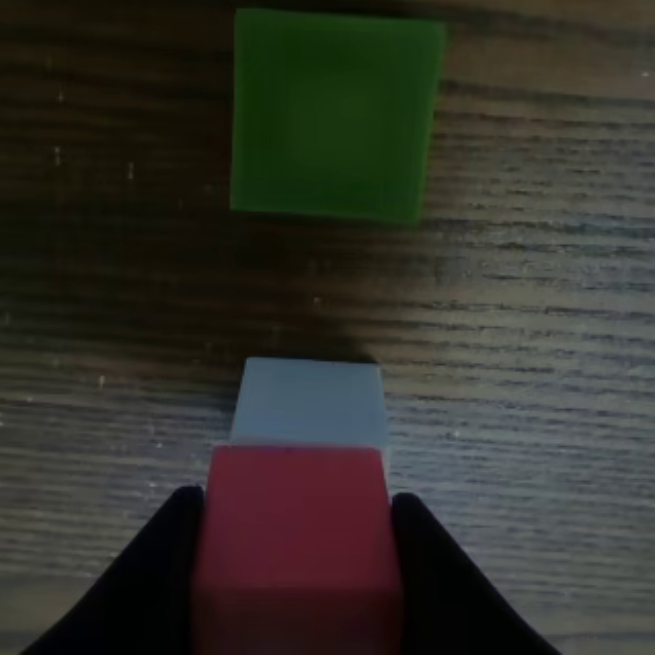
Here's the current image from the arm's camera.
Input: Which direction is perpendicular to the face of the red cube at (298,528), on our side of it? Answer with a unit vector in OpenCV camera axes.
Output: (0.07, -0.85, -0.53)
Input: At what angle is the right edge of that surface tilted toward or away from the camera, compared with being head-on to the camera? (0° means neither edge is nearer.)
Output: away by 4 degrees
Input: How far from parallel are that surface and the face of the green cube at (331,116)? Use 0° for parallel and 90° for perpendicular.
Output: 83 degrees
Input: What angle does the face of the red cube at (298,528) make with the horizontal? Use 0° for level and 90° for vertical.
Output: 83 degrees
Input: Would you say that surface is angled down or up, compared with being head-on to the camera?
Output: up
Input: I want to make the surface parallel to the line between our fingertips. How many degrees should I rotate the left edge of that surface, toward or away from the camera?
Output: turn it away from the camera by 3 degrees
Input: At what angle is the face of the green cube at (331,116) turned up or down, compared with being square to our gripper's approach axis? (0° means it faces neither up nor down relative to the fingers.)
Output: up by 5 degrees
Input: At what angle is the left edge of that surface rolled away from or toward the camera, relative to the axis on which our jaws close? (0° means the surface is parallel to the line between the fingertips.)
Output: toward by 2 degrees
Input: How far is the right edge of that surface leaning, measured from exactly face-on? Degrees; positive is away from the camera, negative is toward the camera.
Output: 2
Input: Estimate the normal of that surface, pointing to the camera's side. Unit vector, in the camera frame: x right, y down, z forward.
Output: (0.02, 0.42, -0.91)
